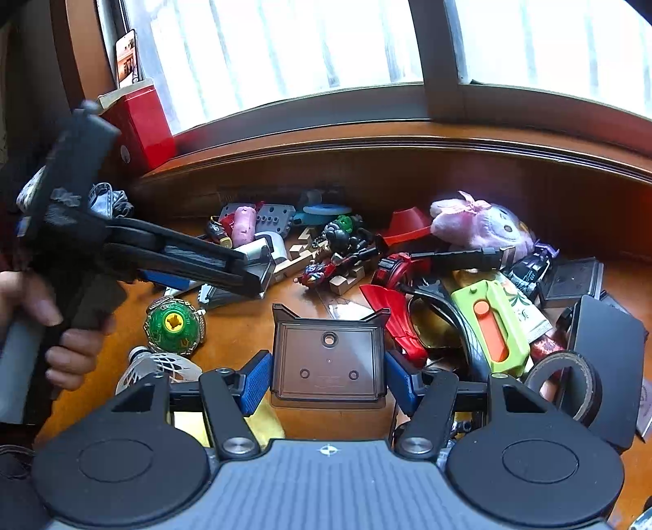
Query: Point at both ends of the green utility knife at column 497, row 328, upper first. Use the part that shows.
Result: column 475, row 279 and column 516, row 377
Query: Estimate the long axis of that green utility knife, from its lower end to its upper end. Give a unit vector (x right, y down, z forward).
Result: [-0.02, -0.65, 0.76]
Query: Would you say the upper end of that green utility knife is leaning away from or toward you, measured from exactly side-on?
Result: Away.
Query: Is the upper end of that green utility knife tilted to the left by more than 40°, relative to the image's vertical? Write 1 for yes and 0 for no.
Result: 0
